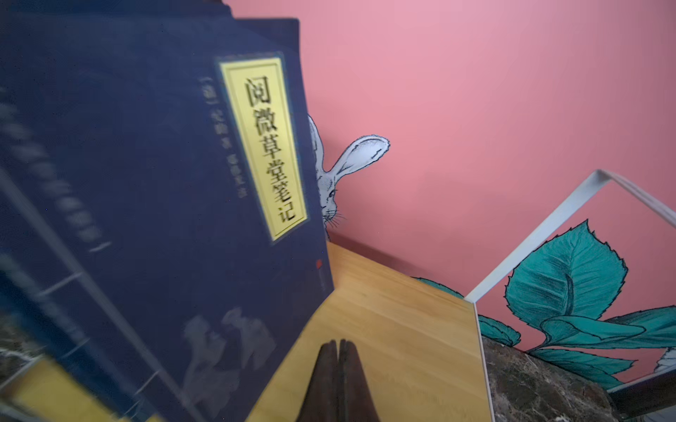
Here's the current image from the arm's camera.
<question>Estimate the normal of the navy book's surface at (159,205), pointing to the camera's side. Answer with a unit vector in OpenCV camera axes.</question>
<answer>x=0.79, y=0.20, z=-0.58</answer>
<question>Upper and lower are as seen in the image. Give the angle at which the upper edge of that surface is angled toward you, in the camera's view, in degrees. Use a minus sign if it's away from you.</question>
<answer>11</answer>
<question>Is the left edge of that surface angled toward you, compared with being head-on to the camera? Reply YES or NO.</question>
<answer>YES</answer>
